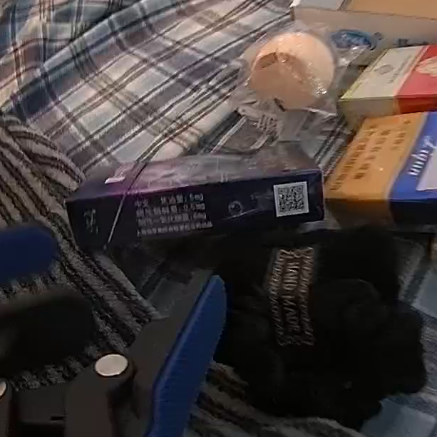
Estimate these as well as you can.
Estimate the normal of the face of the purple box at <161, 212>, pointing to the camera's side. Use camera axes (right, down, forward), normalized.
(-0.14, 0.21, -0.97)
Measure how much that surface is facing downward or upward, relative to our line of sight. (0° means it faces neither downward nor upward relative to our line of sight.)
11 degrees downward
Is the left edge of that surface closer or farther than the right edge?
Farther
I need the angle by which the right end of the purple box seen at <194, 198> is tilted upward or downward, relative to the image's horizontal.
6 degrees upward
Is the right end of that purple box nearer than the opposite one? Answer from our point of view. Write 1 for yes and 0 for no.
1
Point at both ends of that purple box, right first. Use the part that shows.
<323, 184> and <67, 210>
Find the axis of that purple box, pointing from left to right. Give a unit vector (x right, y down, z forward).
(0.98, -0.10, -0.16)
